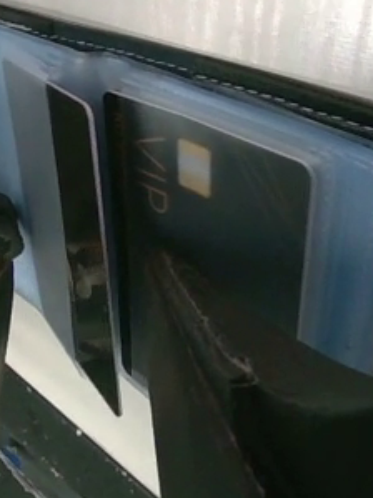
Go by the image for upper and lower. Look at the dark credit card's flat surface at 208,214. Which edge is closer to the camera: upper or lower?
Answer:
upper
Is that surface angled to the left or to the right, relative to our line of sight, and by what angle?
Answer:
43° left
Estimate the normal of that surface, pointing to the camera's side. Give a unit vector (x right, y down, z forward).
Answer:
x=-0.66, y=0.40, z=-0.63
